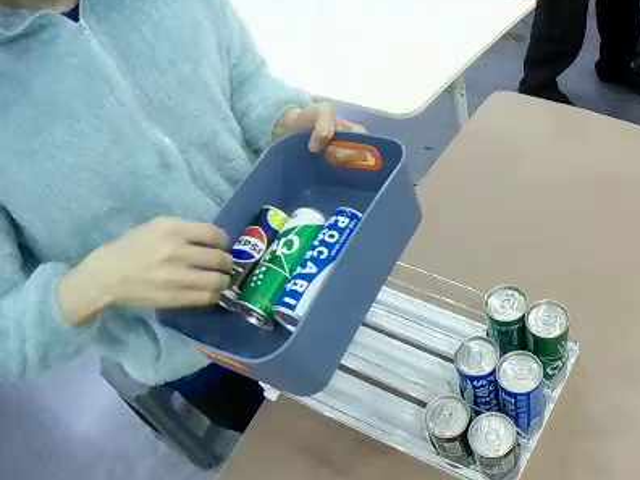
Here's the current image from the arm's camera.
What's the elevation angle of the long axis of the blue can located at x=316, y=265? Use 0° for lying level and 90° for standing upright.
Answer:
0 deg
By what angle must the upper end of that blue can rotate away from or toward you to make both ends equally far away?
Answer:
turn it 25 deg toward me
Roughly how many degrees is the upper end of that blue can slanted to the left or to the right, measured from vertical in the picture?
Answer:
33 deg to the right
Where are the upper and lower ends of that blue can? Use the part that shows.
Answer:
x=353, y=208 and x=280, y=322
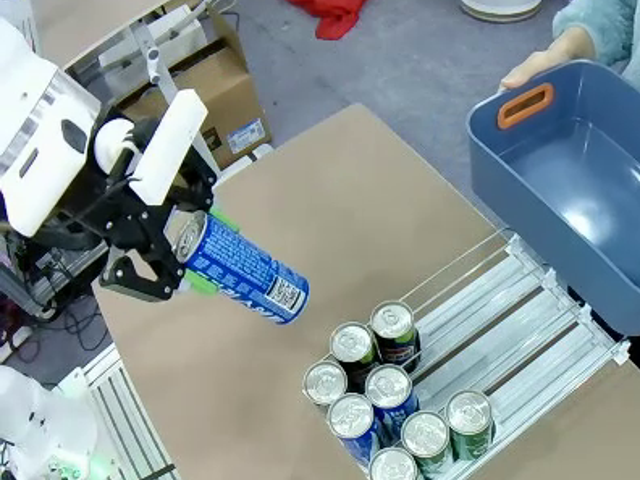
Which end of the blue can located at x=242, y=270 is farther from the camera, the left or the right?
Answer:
the right end
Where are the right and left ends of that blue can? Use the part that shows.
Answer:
x=303, y=307 and x=181, y=232
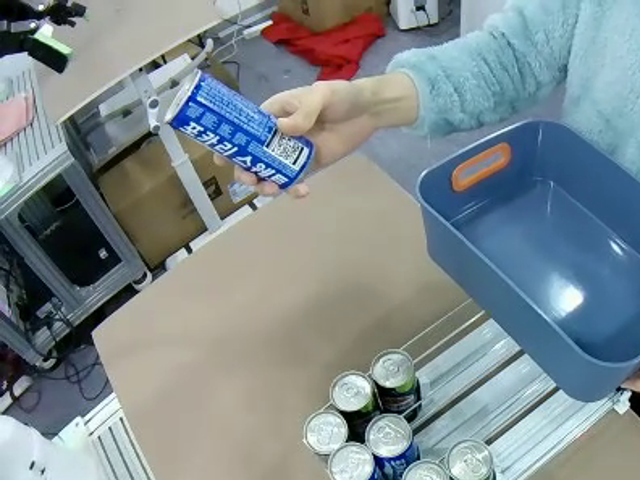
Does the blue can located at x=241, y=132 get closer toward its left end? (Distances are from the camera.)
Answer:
yes
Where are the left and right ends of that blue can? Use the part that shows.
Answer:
x=178, y=92 and x=303, y=174
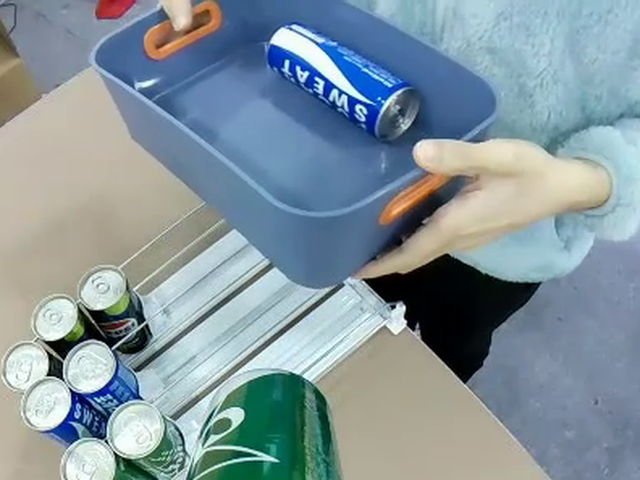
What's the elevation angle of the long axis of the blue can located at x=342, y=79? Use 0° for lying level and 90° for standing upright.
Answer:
1 deg
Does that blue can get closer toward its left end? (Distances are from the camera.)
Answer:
no
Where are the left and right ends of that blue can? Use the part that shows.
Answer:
x=271, y=38 and x=411, y=125
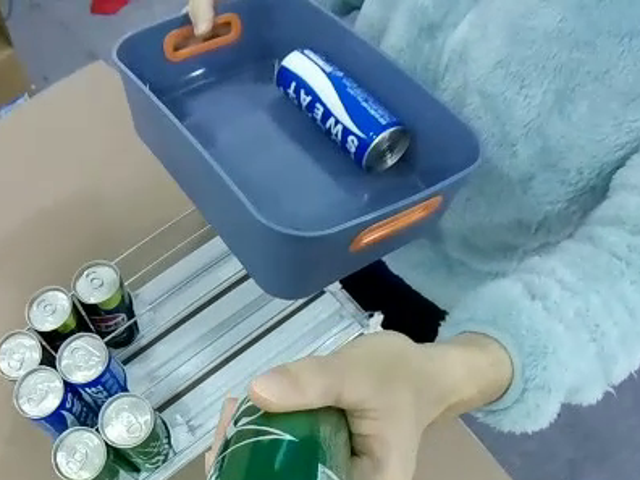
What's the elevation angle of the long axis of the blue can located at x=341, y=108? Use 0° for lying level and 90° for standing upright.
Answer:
0 deg
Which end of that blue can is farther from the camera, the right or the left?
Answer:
the left end
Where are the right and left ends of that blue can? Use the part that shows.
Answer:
x=398, y=159 and x=283, y=59
